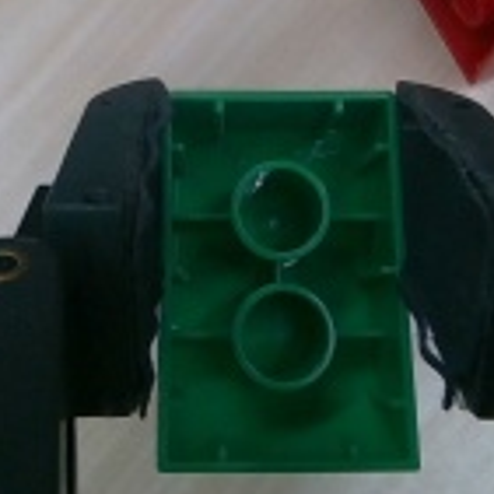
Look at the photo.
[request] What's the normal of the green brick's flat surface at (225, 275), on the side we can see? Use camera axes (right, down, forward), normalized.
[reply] (0.07, -0.17, -0.98)
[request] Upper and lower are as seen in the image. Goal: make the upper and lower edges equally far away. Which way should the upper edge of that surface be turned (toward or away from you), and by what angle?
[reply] turn it 8° toward me
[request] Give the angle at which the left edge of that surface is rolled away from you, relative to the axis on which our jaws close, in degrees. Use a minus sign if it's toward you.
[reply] -2
